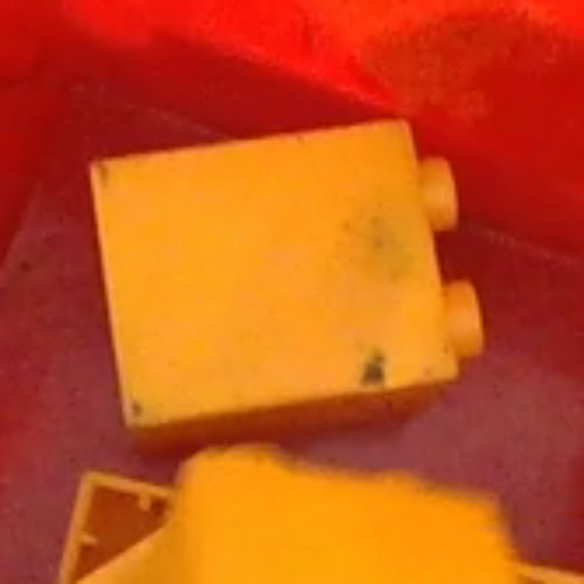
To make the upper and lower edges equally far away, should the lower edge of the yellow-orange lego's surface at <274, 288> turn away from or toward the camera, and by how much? Turn it 12° away from the camera.
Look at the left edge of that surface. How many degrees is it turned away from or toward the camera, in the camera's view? 4° toward.
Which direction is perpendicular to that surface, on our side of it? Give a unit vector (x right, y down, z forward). [0.08, -0.21, -0.98]
